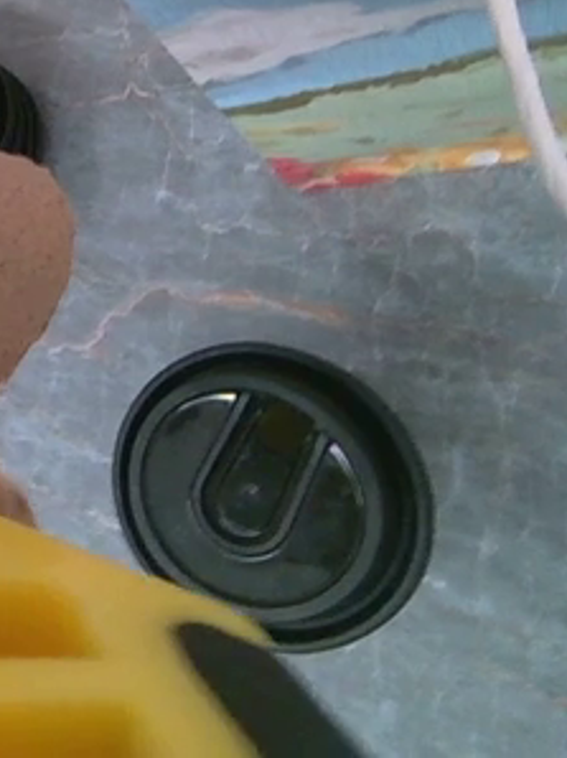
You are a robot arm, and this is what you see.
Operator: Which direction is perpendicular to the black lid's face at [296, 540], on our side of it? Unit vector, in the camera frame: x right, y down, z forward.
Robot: (-0.25, -0.04, -0.97)
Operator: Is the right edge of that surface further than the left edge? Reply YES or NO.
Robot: NO
